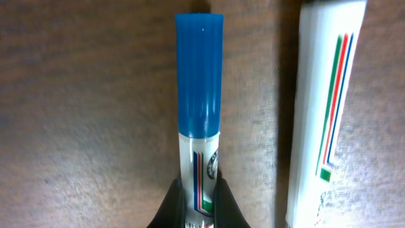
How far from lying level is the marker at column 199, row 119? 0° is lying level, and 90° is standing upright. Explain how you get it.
Ends: lower column 197, row 227; upper column 202, row 13
Axis, upper to lower (right, down, forward): [-0.02, 0.93, 0.36]
Up: [0.00, 0.42, -0.91]
Result: 4°.
